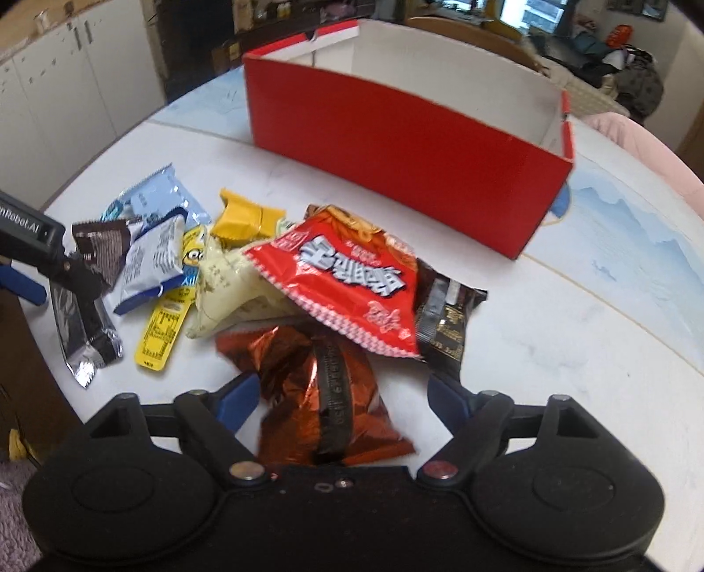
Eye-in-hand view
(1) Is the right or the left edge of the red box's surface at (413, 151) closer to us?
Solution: right
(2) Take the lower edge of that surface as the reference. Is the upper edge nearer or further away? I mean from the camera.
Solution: nearer
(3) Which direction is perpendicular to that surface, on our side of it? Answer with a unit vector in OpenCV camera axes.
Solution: [-0.51, 0.75, -0.43]
